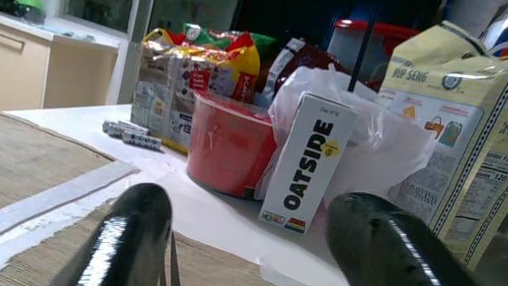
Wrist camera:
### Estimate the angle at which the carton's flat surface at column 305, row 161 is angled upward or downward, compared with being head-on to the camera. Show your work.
Normal (right, down, forward): x=-0.11, y=0.22, z=-0.97
Result: Down by 16°.

